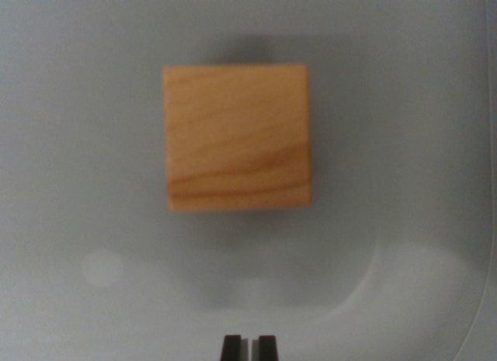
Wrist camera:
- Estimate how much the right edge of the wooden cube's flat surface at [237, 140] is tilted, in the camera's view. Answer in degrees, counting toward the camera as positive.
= -4
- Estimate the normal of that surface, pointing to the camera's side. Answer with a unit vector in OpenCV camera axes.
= (0.09, 0.05, -0.99)
